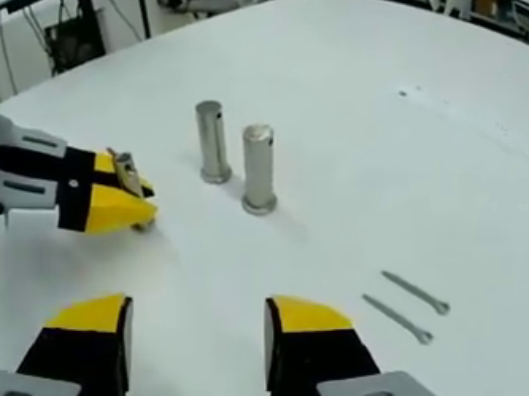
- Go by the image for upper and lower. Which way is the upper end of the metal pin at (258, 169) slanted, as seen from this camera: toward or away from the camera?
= Toward
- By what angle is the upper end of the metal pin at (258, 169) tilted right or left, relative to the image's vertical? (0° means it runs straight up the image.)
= 2 deg left
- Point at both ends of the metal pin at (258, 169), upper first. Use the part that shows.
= (257, 124) and (259, 214)
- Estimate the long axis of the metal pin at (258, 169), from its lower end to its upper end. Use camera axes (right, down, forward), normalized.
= (0.00, -0.72, -0.69)
